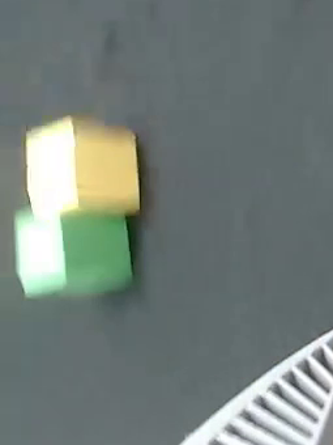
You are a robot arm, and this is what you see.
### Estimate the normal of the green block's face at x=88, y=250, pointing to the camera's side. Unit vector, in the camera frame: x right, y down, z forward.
x=0.57, y=-0.14, z=-0.81

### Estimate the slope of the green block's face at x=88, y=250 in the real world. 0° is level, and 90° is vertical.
82°

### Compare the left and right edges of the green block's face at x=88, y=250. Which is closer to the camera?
Left

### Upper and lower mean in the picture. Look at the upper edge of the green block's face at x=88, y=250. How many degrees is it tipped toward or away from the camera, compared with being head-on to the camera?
7° away

